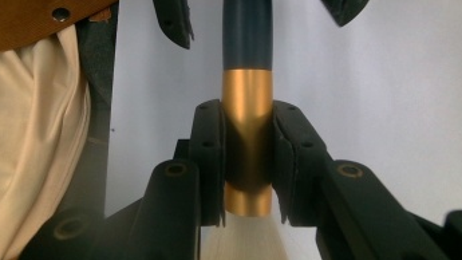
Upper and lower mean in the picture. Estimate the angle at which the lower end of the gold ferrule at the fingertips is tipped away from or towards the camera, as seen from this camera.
away by 9°
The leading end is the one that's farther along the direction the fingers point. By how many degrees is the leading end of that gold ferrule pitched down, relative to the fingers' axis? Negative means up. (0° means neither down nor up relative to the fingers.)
-74
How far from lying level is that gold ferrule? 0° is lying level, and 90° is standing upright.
9°
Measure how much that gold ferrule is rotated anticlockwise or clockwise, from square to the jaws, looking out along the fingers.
clockwise by 1°
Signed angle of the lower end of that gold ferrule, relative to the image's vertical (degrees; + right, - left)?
-1
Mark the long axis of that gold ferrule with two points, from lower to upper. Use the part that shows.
(246, 216) and (250, 70)
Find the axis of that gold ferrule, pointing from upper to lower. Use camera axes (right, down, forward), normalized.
x=-0.02, y=0.99, z=0.11
